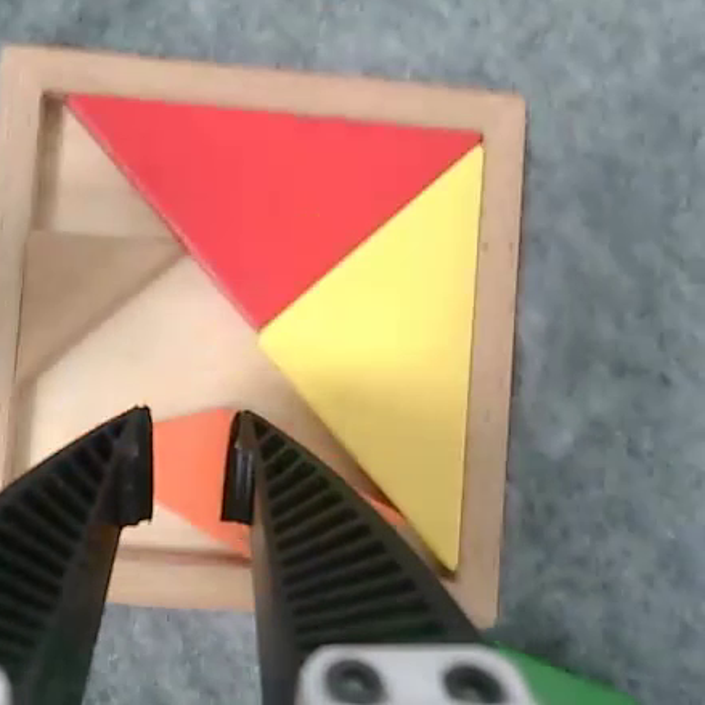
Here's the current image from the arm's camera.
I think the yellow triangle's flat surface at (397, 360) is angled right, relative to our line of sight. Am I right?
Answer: Yes.
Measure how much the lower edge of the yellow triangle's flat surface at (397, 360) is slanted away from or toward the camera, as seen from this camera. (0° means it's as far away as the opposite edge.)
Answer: 1 degree toward the camera.
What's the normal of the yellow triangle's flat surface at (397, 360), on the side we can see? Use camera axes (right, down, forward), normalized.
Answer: x=0.24, y=-0.02, z=-0.97
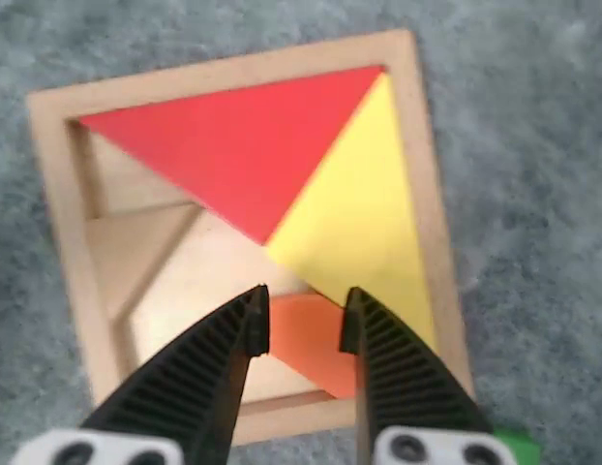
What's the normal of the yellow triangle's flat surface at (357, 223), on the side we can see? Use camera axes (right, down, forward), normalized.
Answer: x=0.02, y=0.05, z=-1.00
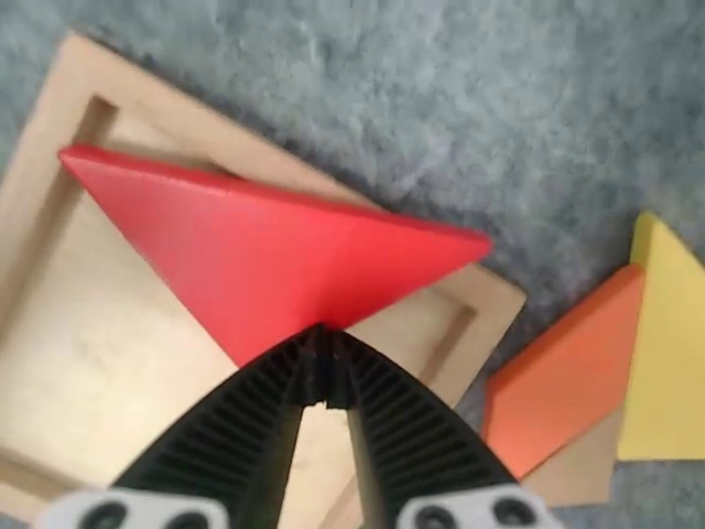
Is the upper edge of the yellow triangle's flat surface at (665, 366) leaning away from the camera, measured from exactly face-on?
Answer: No.
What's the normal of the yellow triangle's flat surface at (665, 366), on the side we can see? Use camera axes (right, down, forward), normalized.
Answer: x=0.01, y=0.27, z=-0.96
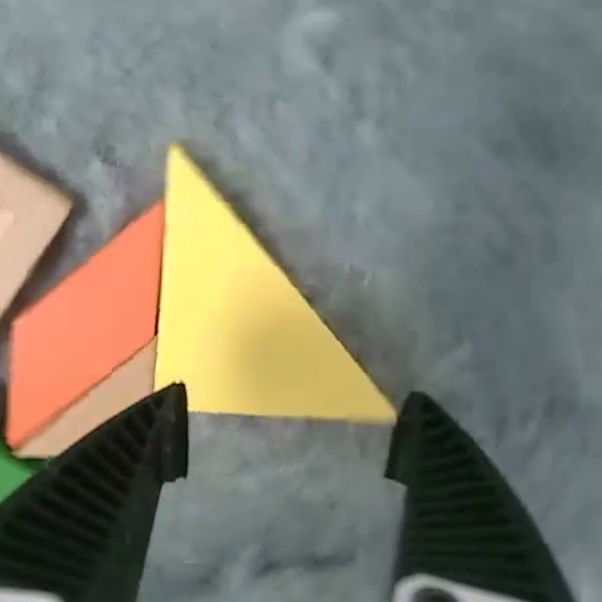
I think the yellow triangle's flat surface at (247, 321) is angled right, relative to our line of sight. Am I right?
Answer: Yes.
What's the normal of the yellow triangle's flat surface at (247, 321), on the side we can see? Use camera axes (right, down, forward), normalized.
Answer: x=0.25, y=0.23, z=-0.94
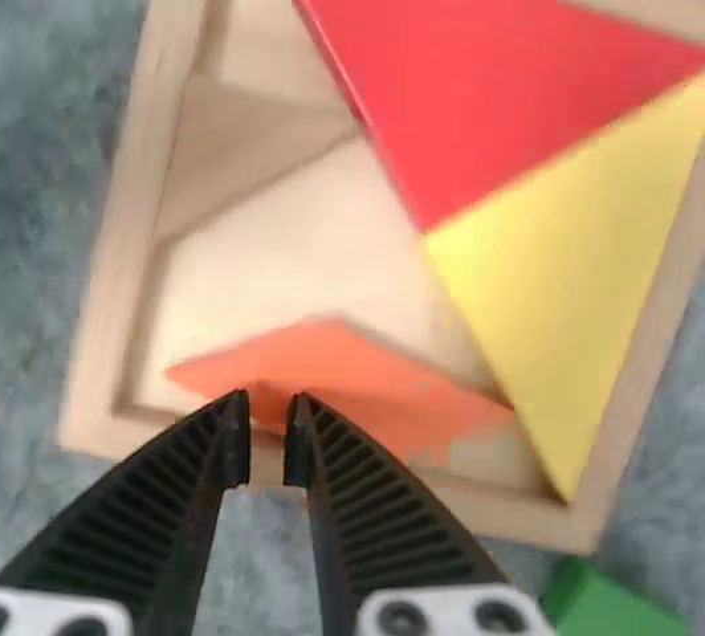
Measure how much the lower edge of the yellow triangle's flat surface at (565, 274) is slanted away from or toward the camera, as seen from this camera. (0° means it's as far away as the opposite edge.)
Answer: 7 degrees away from the camera.
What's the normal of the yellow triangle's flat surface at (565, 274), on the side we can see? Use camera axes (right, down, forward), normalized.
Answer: x=0.16, y=0.17, z=-0.97
